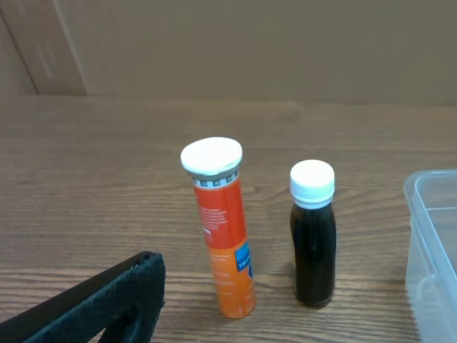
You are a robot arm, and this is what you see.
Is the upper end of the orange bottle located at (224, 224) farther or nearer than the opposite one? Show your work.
Ends: upper (207, 138); lower (242, 316)
Axis, lower to upper (right, down, forward): [-0.14, -0.82, -0.56]
Result: nearer
